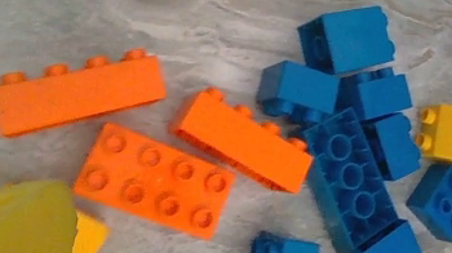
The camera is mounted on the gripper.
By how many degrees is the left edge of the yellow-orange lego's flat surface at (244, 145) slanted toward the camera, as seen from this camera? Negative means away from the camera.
18
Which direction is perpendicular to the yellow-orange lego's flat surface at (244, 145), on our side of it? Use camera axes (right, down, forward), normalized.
(0.27, -0.03, -0.96)
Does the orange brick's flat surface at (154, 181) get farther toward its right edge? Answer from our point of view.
Yes.
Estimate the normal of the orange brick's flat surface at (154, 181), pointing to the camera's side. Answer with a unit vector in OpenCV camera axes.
(0.27, -0.03, -0.96)
